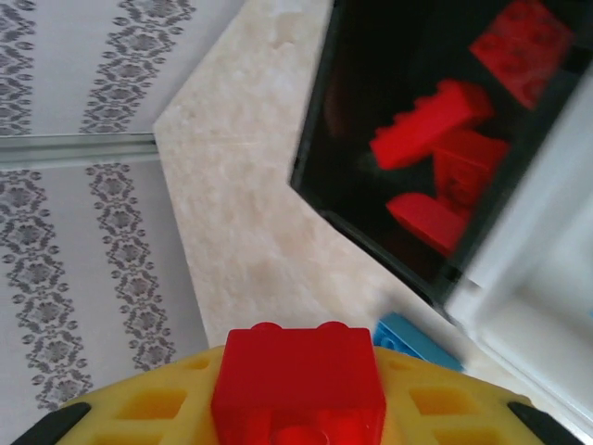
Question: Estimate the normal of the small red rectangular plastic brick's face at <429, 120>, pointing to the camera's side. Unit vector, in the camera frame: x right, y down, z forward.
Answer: (-0.75, 0.31, -0.58)

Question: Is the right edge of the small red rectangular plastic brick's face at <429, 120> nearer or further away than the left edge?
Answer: Nearer.

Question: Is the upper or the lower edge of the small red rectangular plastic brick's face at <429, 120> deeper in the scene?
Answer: Lower.

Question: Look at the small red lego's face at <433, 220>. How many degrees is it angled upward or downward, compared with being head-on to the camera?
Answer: 12° up.

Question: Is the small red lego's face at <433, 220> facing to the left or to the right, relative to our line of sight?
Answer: Left.

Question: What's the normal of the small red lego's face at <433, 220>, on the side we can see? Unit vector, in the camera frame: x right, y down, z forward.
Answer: (-0.60, -0.19, -0.77)

